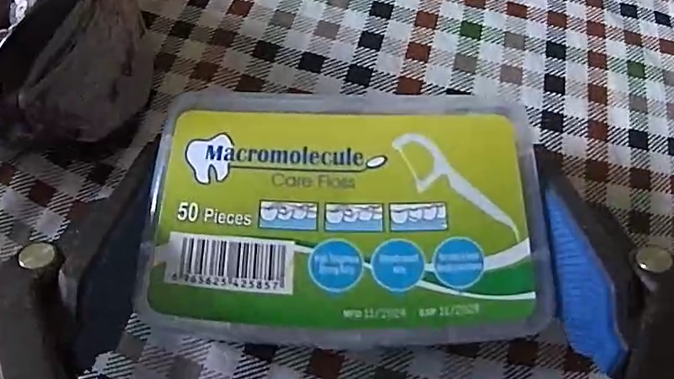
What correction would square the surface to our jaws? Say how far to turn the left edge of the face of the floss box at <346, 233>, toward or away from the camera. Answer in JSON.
{"turn": "none", "degrees": 0}
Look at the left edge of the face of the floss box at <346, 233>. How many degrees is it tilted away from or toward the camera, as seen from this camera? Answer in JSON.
{"direction": "toward", "degrees": 1}
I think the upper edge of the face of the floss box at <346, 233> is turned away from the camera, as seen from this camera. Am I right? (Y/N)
Y
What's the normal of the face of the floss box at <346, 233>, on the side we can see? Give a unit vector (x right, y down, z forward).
(0.00, -0.33, -0.94)
